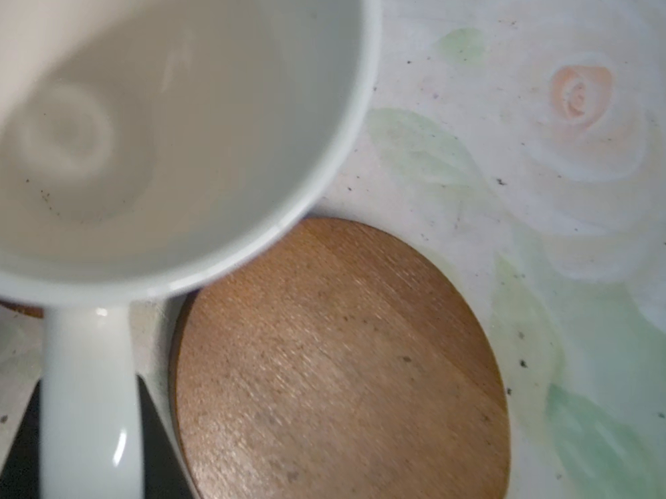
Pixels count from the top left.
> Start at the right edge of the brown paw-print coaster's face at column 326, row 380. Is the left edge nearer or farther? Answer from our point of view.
Nearer.
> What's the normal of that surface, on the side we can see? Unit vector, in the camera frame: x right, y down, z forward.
x=0.49, y=0.00, z=-0.87
